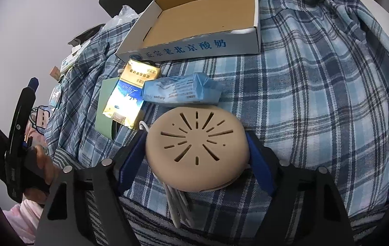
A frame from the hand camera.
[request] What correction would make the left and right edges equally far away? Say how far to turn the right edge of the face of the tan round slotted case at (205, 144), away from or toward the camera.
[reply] 0°
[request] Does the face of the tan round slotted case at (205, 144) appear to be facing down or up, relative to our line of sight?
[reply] up
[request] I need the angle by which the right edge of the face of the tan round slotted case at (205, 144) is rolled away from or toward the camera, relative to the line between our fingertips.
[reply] toward the camera by 4°
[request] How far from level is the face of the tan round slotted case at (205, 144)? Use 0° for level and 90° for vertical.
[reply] 28°
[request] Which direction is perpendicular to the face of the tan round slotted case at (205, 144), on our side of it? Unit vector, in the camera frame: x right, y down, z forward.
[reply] x=-0.06, y=-0.64, z=-0.76
